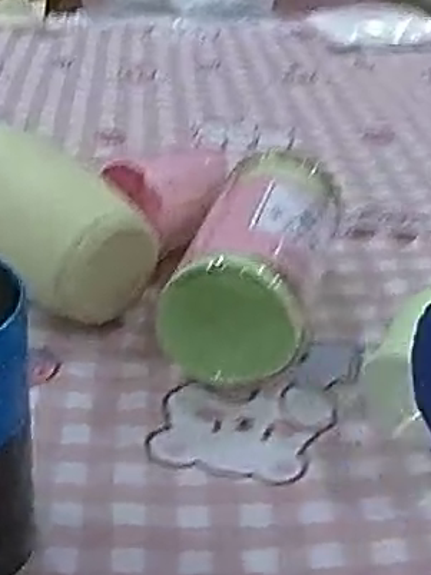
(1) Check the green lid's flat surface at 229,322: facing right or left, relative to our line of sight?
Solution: Left.
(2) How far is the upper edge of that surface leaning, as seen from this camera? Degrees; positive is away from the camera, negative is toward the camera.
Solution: -28
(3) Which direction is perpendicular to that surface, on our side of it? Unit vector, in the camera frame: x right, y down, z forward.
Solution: x=-0.25, y=0.42, z=-0.87
